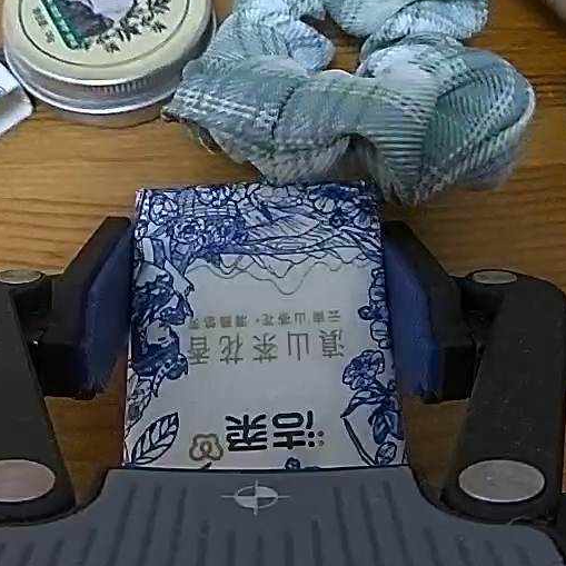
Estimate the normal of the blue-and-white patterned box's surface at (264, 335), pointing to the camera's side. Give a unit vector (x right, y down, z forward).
(0.00, -0.31, -0.95)
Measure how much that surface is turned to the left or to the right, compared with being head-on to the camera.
To the left by 1 degree.
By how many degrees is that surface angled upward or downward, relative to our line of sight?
Upward by 15 degrees.
